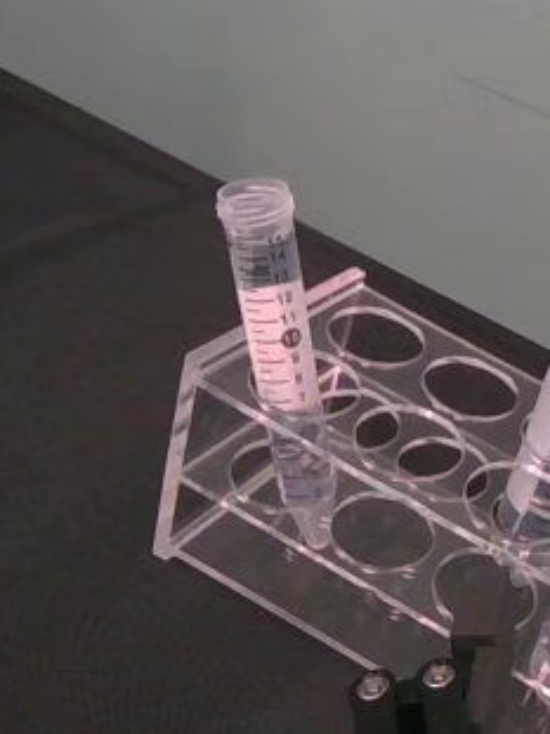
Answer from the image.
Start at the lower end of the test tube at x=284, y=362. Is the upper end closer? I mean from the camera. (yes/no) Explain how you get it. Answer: Ends: upper x=250, y=178; lower x=319, y=547
Axis, lower to upper (right, down, forward): x=-0.16, y=-0.84, z=-0.52
Result: yes
